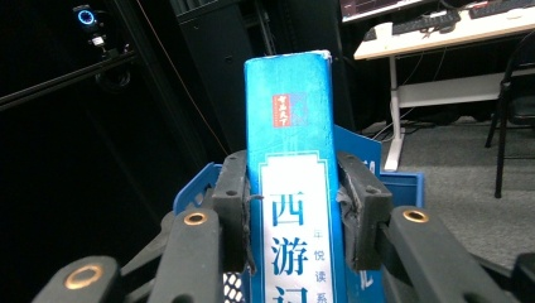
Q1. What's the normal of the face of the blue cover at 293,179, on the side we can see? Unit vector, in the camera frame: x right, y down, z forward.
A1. x=-0.12, y=-0.17, z=-0.98

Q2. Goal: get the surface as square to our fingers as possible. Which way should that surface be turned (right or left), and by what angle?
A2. turn it 8° right

